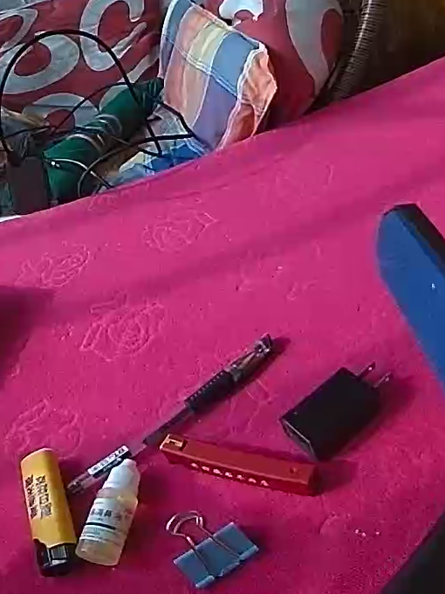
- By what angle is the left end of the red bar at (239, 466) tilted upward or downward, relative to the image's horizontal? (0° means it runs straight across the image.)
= Upward by 13°.
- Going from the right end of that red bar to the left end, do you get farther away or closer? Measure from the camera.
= Farther away.
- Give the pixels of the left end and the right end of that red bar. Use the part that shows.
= (160, 444) and (318, 481)
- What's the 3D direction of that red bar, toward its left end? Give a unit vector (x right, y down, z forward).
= (-0.88, -0.12, 0.45)
